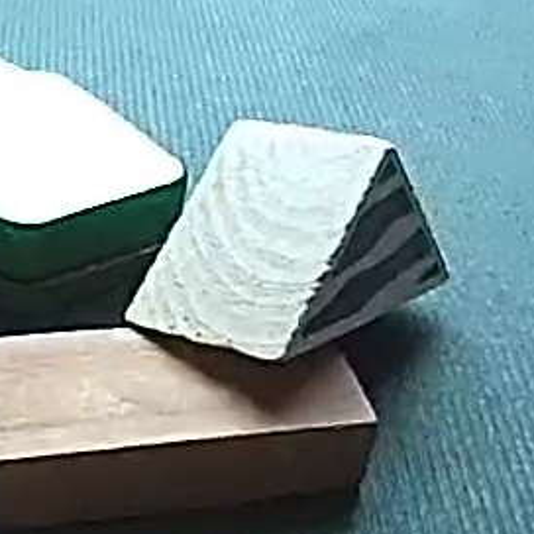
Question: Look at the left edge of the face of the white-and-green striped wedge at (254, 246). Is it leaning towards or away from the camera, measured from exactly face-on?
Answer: Away

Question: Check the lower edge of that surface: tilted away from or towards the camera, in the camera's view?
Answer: Towards

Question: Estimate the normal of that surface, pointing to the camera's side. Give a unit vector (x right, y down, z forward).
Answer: [-0.32, -0.53, -0.78]

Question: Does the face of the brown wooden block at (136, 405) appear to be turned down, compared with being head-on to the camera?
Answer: No

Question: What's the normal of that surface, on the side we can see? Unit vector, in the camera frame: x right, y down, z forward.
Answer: [0.13, -0.80, -0.58]

